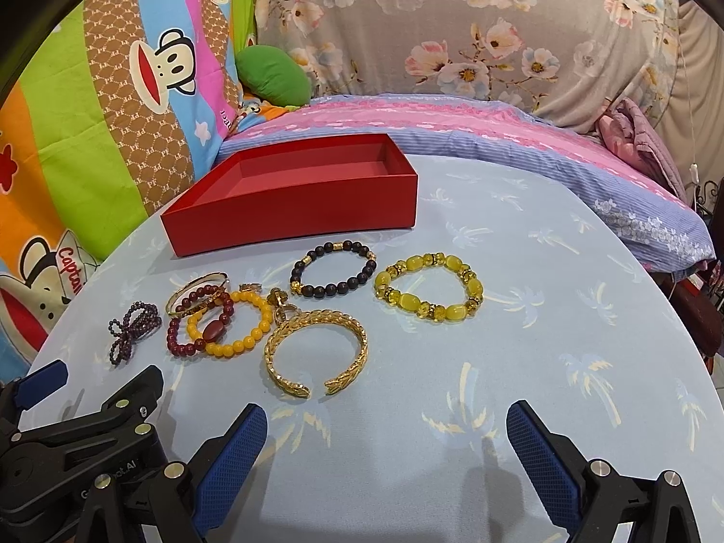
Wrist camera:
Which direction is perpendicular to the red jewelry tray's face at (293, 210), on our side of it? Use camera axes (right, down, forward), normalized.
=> (0.05, 0.61, -0.79)
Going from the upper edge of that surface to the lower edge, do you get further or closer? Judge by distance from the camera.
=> further
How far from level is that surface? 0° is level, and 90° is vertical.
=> 89 degrees
